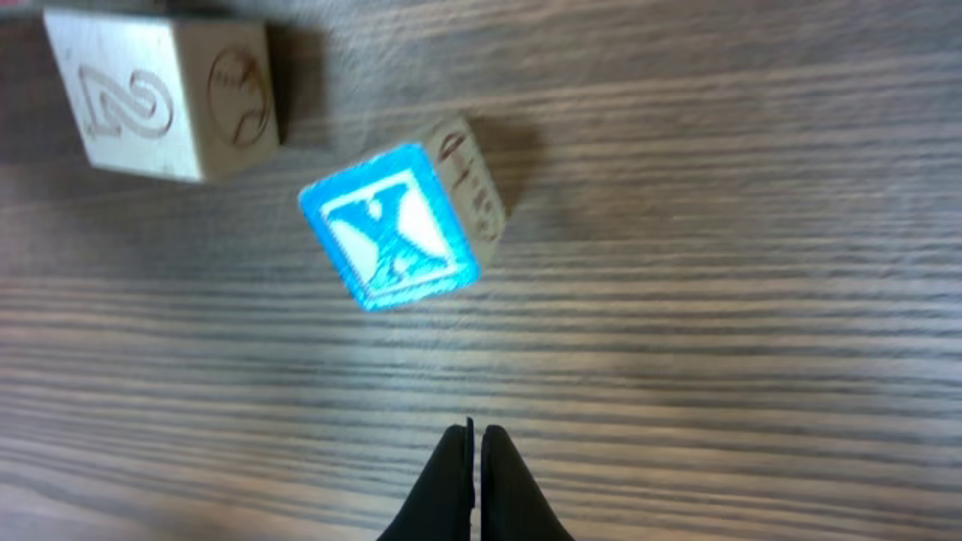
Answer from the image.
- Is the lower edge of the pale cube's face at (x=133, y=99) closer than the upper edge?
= no
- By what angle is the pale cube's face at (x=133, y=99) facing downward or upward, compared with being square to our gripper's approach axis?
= 3° down
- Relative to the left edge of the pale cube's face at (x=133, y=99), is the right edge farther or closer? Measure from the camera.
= closer
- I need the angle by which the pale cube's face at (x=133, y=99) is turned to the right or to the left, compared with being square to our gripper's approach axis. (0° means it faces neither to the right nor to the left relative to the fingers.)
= 12° left
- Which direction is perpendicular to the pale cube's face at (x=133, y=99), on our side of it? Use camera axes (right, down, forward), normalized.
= [-0.21, 0.46, -0.86]
